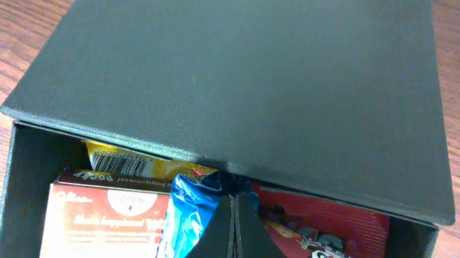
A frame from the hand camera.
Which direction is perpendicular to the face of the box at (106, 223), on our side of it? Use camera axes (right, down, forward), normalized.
x=0.17, y=0.13, z=-0.98
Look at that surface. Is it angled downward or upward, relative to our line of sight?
downward
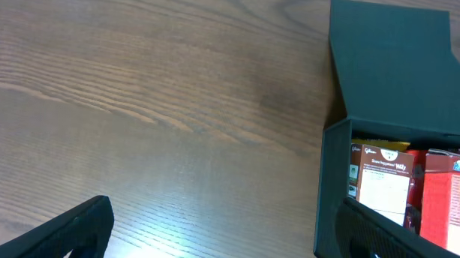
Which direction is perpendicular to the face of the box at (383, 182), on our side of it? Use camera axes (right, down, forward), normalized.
x=0.23, y=-0.07, z=-0.97
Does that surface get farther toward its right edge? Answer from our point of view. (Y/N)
Y
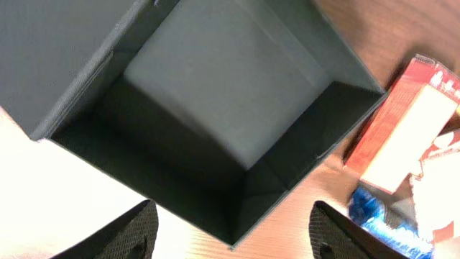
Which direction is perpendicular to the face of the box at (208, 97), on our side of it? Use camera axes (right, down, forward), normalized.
x=0.16, y=0.33, z=-0.93
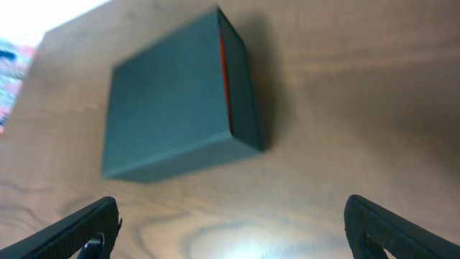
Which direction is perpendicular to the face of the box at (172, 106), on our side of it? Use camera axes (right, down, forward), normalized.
x=-0.50, y=-0.29, z=-0.81
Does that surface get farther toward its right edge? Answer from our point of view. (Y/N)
N
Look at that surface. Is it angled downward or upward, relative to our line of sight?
upward
